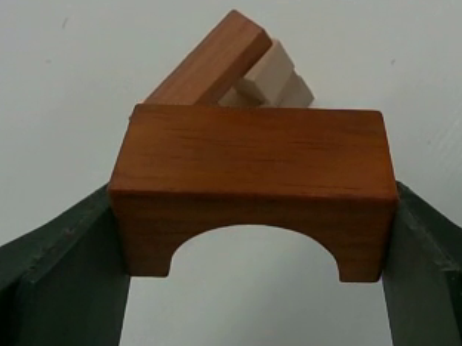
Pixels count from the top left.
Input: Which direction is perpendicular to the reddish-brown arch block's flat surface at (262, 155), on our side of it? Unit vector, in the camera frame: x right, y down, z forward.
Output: (-0.04, -0.68, -0.73)
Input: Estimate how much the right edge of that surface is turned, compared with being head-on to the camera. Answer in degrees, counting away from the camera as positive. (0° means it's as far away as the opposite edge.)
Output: 0
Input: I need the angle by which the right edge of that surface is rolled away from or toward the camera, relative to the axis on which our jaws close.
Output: 2 degrees away.
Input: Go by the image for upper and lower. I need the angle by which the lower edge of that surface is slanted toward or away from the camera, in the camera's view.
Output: 44 degrees toward.
